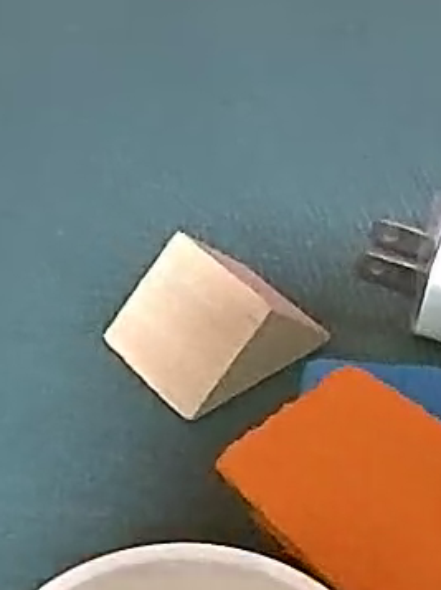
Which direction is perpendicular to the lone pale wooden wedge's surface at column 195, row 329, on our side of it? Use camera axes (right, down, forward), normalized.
x=-0.48, y=-0.28, z=-0.83

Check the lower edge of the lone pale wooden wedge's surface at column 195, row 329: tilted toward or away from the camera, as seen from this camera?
toward the camera

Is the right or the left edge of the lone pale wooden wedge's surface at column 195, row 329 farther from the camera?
the left edge

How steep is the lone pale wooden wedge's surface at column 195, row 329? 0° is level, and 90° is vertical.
42 degrees

